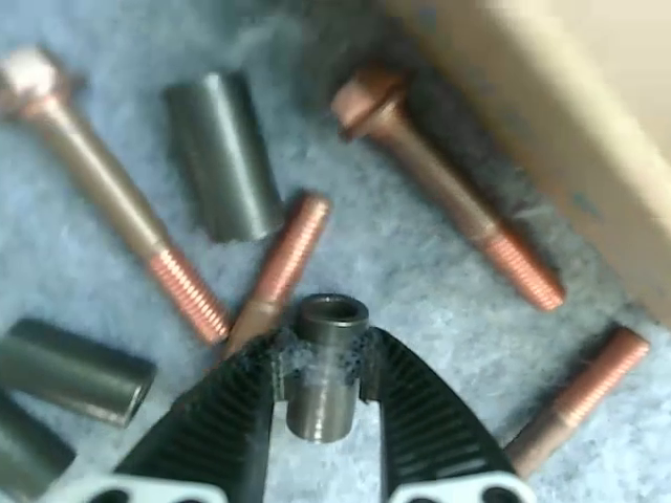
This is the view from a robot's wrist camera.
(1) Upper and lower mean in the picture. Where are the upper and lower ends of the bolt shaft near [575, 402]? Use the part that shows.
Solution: [639, 336] and [512, 467]
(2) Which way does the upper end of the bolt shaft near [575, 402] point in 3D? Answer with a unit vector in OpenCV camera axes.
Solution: (0.52, -0.79, -0.32)
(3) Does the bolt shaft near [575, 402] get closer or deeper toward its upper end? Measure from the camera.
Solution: Closer
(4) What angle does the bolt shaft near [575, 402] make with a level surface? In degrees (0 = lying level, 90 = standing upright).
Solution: 0 degrees
